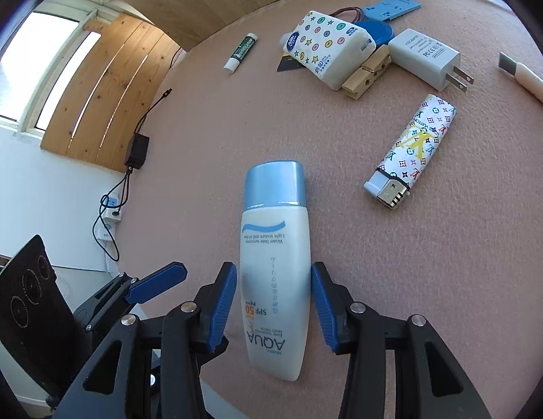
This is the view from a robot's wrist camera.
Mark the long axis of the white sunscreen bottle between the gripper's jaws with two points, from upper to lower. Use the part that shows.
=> [272, 161] and [277, 381]
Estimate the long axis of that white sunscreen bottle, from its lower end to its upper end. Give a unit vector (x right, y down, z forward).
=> x=-0.02, y=-0.99, z=0.15
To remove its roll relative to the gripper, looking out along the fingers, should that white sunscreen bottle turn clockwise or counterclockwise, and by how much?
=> turn it 1° clockwise
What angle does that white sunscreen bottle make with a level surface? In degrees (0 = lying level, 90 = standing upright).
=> 4°
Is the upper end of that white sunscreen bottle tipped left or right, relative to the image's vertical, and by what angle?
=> 1° left
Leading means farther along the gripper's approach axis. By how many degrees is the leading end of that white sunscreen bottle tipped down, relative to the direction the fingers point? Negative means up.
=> -68
